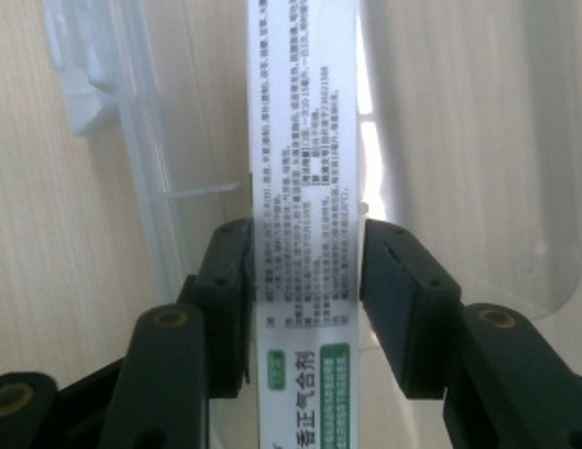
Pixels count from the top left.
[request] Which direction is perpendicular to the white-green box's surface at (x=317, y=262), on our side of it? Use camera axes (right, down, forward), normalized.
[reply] (0.07, 0.08, -0.99)
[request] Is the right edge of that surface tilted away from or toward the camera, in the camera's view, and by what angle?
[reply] 8 degrees away
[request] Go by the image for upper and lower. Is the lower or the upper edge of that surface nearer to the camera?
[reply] upper
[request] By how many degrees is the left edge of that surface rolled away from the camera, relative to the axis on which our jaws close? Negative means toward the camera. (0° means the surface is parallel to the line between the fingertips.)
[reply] -1
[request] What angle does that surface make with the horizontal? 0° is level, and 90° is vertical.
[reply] 4 degrees
